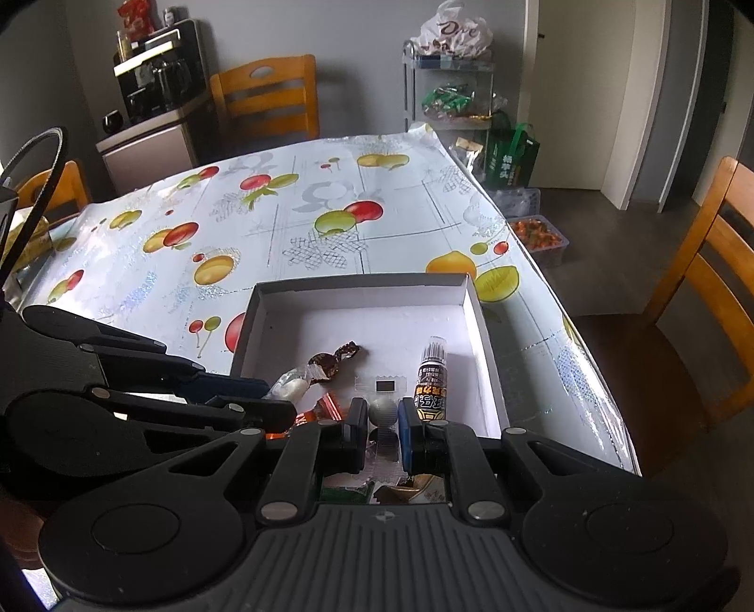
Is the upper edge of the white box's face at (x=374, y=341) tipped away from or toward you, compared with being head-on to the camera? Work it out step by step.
Normal (right, down, forward): (-0.05, -0.66, -0.75)
Result: away from me
